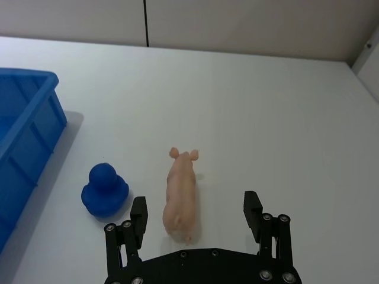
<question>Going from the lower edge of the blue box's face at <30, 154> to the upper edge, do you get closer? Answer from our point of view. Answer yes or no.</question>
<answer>yes</answer>
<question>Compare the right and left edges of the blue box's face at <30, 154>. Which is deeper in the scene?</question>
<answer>the right edge</answer>
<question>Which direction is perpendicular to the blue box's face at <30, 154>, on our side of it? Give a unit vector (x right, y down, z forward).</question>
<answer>[0.99, 0.08, 0.09]</answer>
